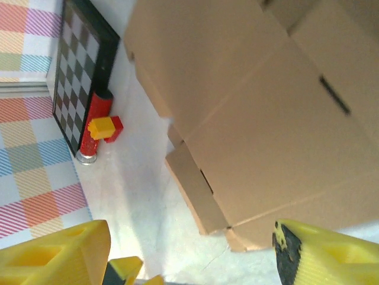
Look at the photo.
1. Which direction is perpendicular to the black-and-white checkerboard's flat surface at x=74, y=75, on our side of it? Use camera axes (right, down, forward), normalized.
x=-0.69, y=0.19, z=-0.69
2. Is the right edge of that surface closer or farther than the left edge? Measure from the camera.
Closer
